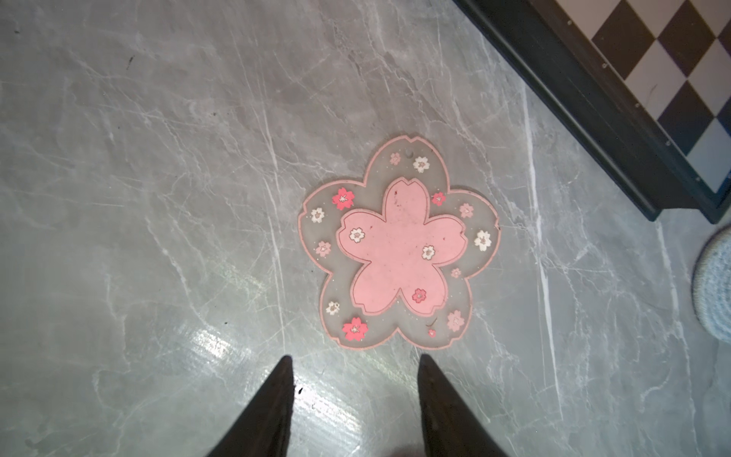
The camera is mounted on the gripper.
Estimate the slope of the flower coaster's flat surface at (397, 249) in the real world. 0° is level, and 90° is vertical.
0 degrees.

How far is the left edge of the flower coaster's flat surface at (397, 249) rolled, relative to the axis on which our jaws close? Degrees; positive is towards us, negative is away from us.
8

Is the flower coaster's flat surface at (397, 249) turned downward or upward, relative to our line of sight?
Down.

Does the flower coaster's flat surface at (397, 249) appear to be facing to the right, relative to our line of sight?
Yes.

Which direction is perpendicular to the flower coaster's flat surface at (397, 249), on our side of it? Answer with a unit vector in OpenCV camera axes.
x=0.16, y=0.07, z=-0.98

